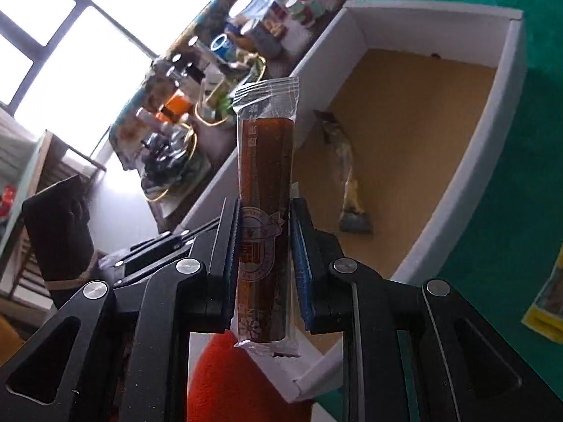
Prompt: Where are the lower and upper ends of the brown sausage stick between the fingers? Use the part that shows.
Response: (258, 344) and (270, 76)

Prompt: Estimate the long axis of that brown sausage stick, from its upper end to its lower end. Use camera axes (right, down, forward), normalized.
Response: (-0.03, 1.00, 0.02)

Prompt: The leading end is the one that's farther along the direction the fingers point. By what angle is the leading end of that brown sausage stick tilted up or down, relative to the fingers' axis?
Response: 61 degrees up

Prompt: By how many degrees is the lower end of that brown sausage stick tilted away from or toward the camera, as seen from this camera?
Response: 1 degree away from the camera

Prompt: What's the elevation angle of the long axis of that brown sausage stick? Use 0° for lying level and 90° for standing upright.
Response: 20 degrees

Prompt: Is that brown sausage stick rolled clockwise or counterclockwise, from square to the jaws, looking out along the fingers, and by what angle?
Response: 3 degrees clockwise

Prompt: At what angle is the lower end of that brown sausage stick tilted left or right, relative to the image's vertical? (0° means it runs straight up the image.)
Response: 2 degrees left

